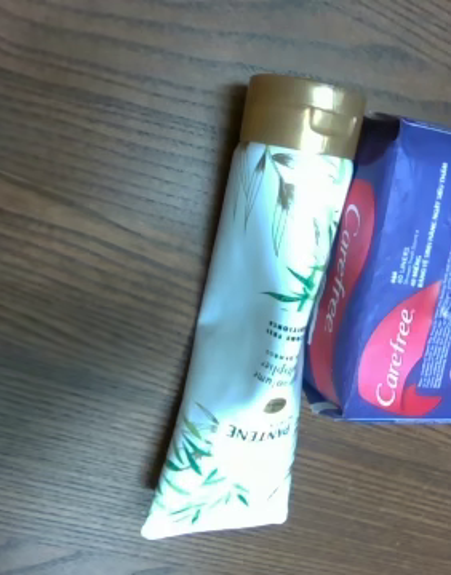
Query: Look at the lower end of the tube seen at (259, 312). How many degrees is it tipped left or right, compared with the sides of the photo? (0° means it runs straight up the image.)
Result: left by 11°
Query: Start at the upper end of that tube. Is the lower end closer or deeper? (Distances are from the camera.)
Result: deeper
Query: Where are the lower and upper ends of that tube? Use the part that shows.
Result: (212, 553) and (304, 79)
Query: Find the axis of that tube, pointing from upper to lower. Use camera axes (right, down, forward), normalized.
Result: [-0.16, 0.95, 0.27]
